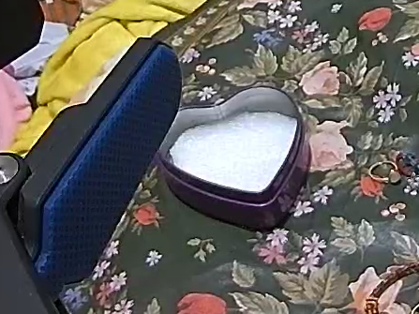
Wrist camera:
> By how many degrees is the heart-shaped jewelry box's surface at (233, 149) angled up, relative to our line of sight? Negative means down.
44
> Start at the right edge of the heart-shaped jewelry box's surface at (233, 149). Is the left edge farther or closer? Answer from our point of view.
farther
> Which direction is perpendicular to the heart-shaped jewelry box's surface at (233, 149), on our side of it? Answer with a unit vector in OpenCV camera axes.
(-0.21, -0.68, -0.70)
